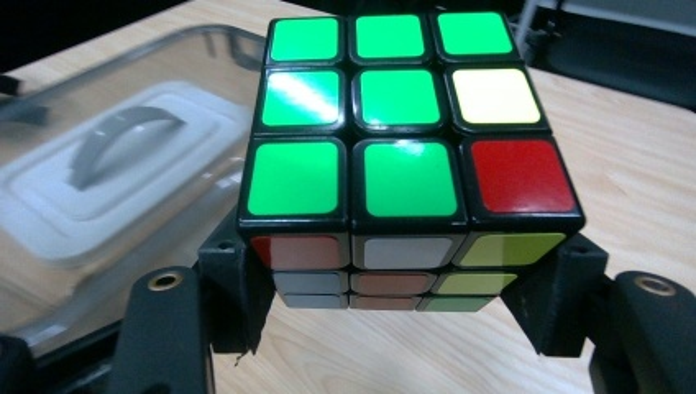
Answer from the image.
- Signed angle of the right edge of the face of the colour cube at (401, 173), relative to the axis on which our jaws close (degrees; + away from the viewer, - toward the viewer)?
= -3
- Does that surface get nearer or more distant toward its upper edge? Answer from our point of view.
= More distant.
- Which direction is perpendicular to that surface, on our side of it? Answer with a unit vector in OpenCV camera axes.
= [-0.05, -0.42, -0.90]
